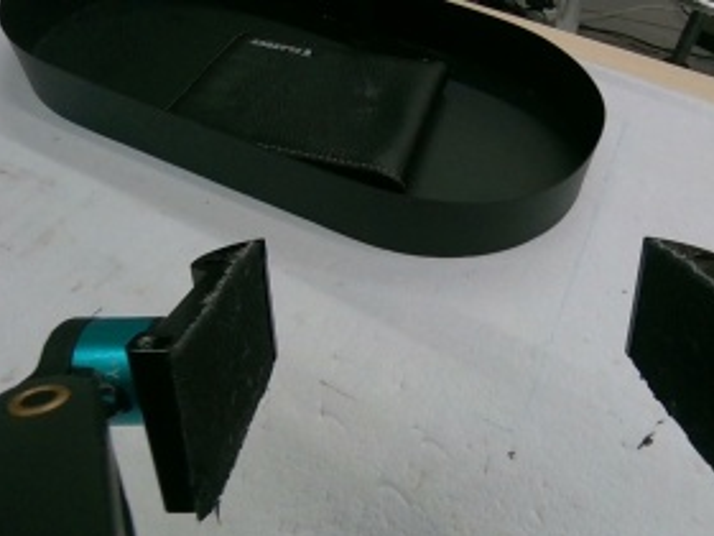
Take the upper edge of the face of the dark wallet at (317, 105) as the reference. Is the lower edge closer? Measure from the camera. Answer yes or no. Yes
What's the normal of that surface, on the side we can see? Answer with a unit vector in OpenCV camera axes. [-0.02, -0.68, -0.74]
